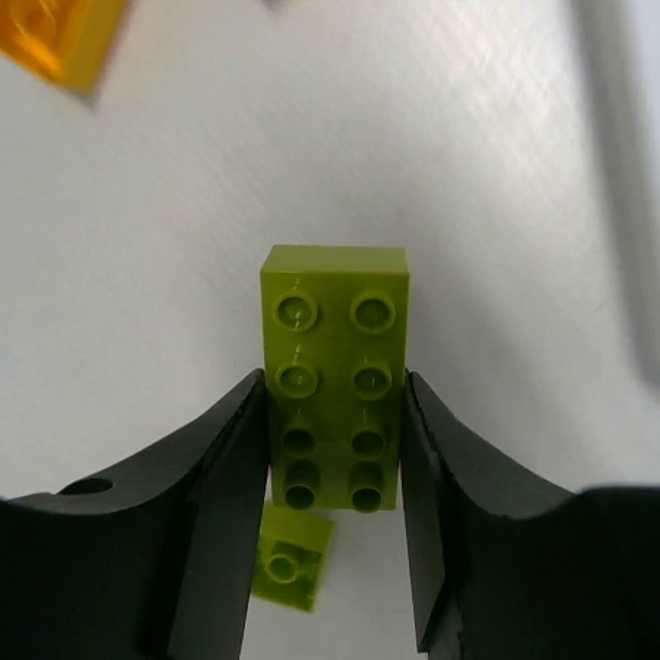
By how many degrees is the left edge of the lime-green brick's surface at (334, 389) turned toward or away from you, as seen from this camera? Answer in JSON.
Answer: {"direction": "toward", "degrees": 1}
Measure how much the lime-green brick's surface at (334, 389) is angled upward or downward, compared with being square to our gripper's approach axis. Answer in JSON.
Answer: {"direction": "up", "degrees": 27}
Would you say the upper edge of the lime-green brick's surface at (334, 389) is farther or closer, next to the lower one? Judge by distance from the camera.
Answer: closer
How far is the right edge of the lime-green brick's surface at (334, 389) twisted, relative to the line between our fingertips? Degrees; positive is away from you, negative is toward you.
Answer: 3
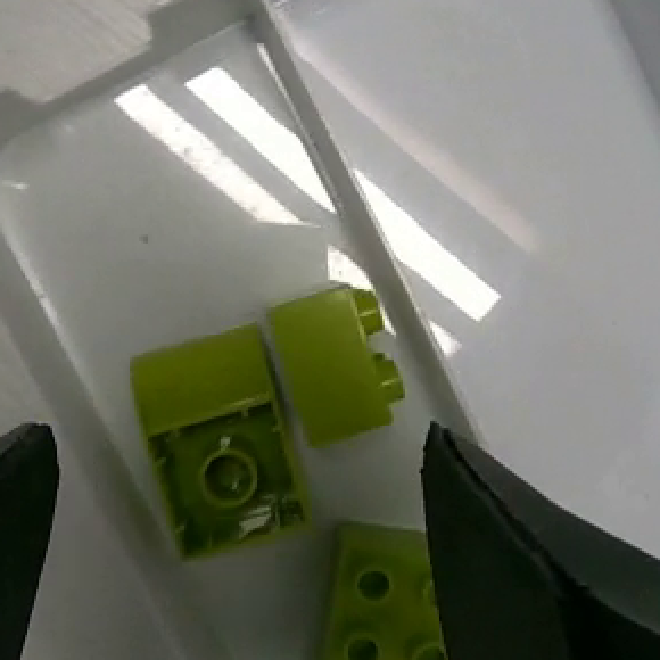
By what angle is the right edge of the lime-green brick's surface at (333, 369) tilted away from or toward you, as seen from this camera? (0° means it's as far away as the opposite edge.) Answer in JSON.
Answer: {"direction": "away", "degrees": 4}
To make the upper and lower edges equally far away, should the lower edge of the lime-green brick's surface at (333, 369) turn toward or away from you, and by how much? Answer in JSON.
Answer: {"turn": "toward", "degrees": 6}
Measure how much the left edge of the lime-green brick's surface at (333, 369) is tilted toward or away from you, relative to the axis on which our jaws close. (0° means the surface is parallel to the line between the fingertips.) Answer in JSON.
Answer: {"direction": "none", "degrees": 0}
